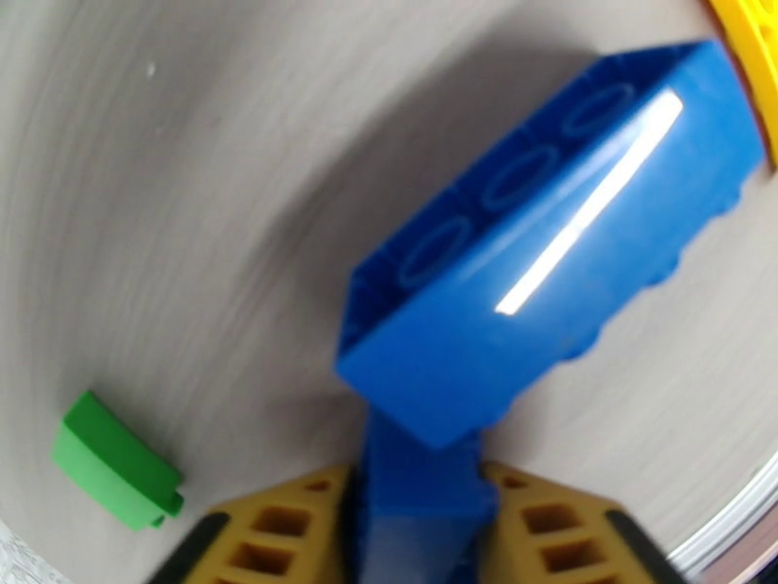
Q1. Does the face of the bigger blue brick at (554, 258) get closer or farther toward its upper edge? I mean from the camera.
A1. closer

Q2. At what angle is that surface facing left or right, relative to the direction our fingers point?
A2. right by 1°

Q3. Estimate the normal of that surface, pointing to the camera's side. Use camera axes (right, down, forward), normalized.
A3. (-0.02, 0.38, -0.93)

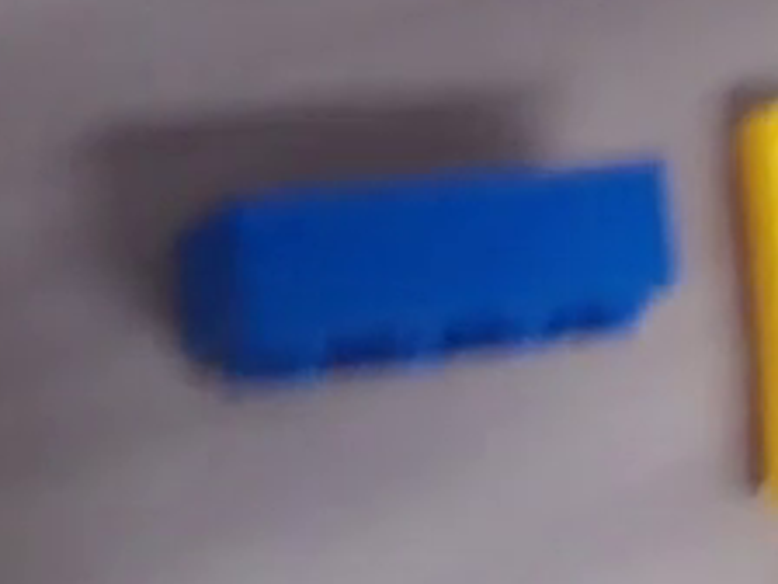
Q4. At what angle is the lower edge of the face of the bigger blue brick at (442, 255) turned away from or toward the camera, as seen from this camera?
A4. toward by 7°

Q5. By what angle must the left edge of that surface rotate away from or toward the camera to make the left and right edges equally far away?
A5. turn it away from the camera by 24°

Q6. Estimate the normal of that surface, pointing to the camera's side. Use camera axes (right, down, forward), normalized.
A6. (0.37, -0.09, -0.93)

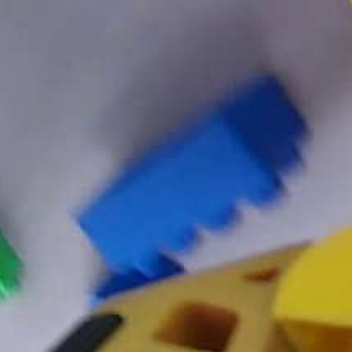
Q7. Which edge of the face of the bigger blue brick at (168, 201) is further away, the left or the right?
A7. left

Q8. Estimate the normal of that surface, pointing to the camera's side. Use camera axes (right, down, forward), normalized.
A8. (-0.45, 0.45, -0.77)

